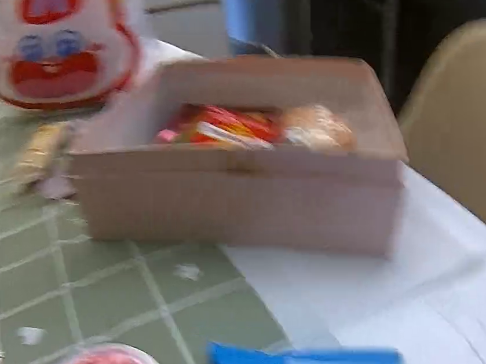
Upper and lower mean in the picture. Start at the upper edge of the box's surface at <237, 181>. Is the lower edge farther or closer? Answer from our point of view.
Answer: farther
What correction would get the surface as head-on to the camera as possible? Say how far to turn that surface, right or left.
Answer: turn it right by 11°
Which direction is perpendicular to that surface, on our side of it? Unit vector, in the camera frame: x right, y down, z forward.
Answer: x=-0.15, y=0.46, z=-0.87
